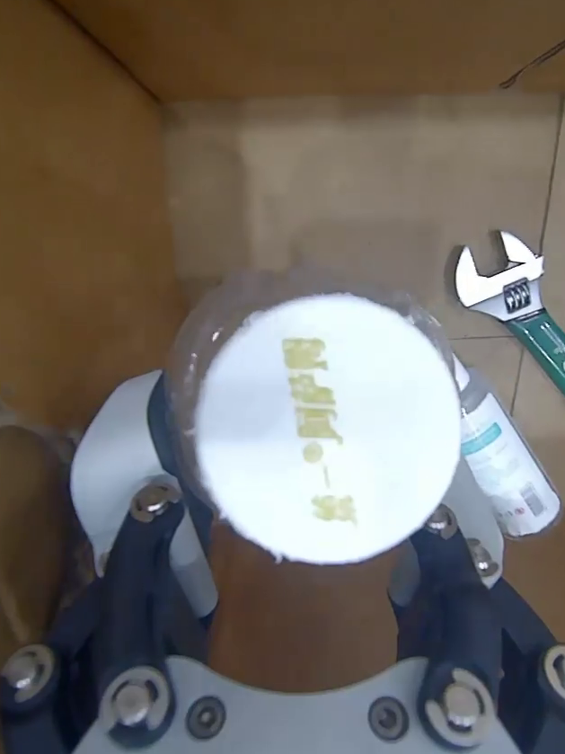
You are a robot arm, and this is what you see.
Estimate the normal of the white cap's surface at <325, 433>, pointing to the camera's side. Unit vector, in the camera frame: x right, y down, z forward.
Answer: [0.03, 0.03, -1.00]
